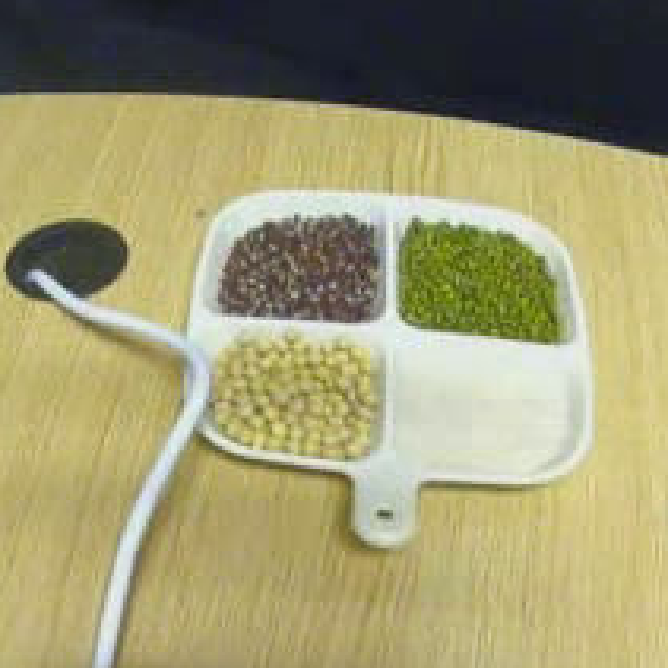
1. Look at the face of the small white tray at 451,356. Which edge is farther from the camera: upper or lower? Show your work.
Normal (right, down, forward): [0.00, -0.65, -0.76]
Result: upper
